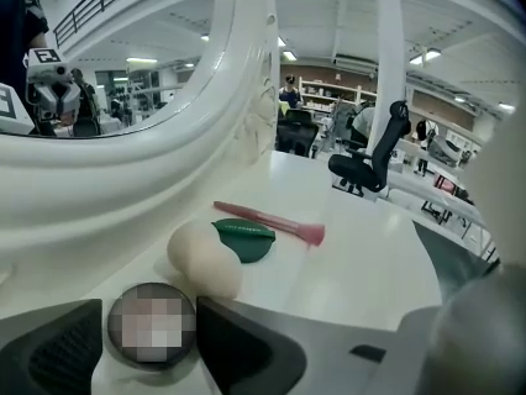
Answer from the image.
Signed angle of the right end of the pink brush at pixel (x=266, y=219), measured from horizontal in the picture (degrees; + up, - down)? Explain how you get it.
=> Ends: right (x=324, y=238); left (x=214, y=203)
Result: -17
